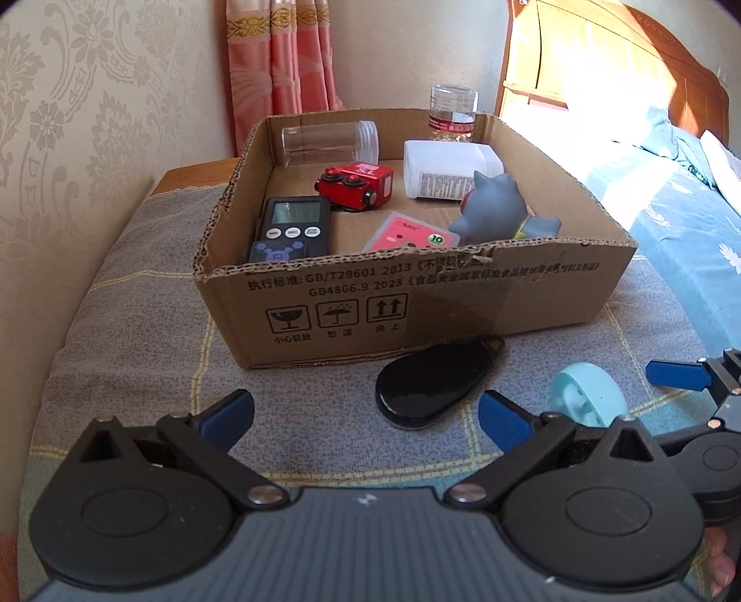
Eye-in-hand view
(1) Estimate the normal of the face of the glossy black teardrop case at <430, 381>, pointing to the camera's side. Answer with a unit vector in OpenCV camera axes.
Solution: [0.03, -0.68, -0.73]
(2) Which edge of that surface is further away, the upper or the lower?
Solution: The upper edge.
